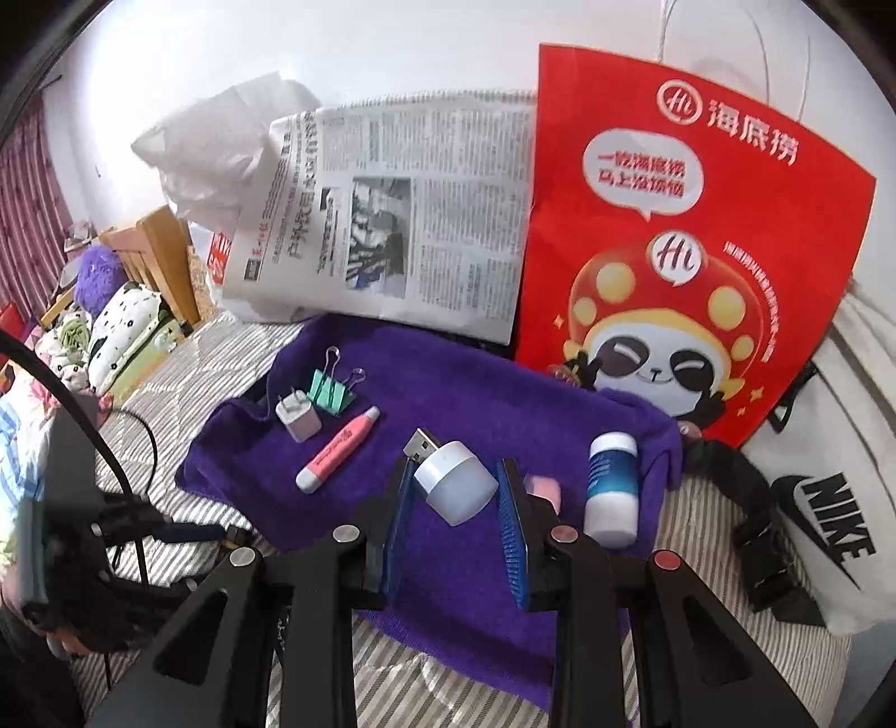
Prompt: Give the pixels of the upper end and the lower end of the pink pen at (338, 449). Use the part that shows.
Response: (378, 409) and (299, 489)

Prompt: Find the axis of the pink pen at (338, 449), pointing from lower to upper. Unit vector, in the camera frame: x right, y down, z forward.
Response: (0.57, -0.58, 0.59)

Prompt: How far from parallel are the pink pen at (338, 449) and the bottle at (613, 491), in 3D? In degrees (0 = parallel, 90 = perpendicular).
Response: 20 deg

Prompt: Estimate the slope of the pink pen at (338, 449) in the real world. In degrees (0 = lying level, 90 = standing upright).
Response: 2 deg

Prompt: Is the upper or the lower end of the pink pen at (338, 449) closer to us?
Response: Lower

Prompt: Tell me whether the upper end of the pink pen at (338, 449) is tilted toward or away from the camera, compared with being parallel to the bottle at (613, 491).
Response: Toward

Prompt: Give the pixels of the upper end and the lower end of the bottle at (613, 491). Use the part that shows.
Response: (611, 432) and (611, 549)

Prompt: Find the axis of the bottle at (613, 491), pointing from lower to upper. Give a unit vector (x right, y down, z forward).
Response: (0.26, -0.66, 0.70)

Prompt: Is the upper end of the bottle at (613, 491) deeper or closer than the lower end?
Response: Deeper

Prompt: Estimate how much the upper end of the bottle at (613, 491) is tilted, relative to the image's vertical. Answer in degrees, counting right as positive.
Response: 0

